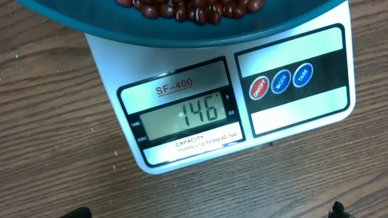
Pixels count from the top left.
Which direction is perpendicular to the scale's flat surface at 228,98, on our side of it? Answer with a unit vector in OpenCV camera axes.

(0.01, 0.23, -0.97)

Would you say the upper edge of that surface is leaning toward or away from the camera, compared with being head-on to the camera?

toward the camera

